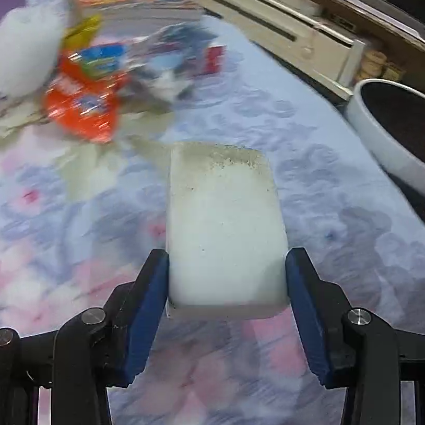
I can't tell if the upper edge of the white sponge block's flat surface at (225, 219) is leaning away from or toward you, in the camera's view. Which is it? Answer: away
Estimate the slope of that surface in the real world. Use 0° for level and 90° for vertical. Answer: 4 deg
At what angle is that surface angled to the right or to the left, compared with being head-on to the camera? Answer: 13 deg right
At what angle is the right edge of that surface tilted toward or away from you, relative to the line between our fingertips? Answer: 10 deg away
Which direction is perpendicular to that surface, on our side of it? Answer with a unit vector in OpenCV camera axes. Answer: (0.15, -0.54, -0.83)
